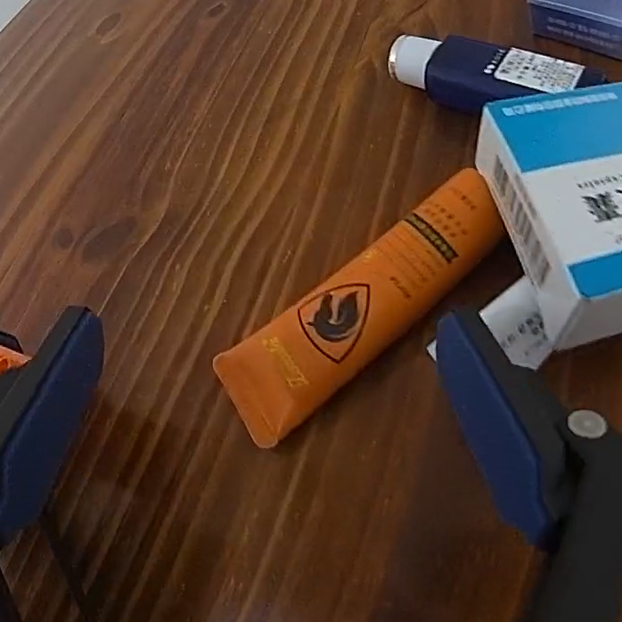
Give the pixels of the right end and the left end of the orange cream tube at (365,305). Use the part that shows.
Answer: (490,185) and (233,416)
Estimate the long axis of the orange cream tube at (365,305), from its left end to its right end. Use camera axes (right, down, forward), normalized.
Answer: x=0.74, y=-0.66, z=-0.11
